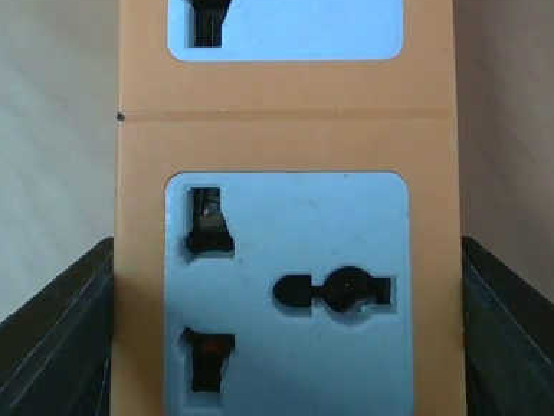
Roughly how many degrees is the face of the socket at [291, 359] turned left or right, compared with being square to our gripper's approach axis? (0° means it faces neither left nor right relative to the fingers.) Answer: 0°
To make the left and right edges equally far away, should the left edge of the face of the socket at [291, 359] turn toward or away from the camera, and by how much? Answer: 0°
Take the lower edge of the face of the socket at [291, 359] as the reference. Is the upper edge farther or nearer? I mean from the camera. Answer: Nearer
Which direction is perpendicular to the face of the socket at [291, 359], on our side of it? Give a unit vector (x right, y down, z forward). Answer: x=-0.02, y=0.13, z=-0.99
